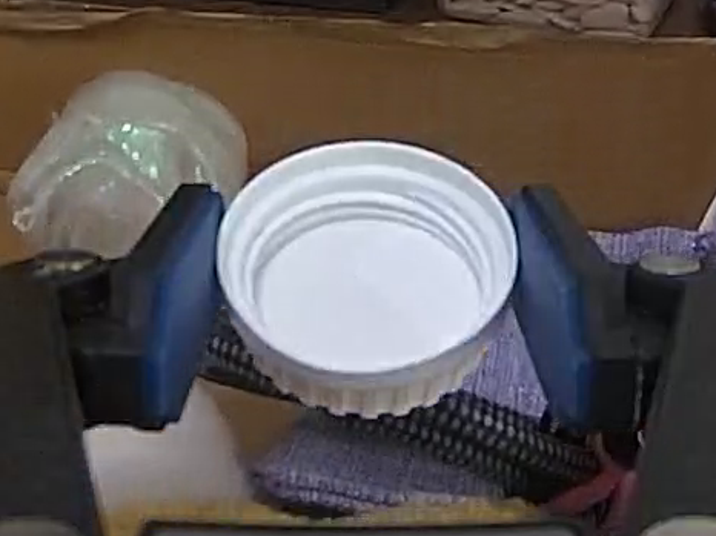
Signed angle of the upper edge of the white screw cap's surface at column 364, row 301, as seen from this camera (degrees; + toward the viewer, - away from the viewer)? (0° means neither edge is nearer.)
-29
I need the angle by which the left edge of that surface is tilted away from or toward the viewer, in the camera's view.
2° away from the viewer
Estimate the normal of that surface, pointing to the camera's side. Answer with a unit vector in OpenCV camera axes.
[-0.03, -0.50, -0.86]
